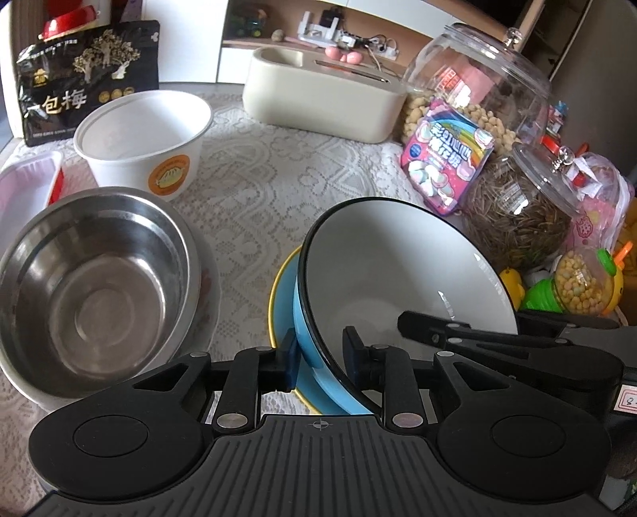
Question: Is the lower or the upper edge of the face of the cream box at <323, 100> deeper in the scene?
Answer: lower

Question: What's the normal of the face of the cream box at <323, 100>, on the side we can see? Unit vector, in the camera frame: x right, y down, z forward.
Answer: [0.02, 0.81, -0.59]

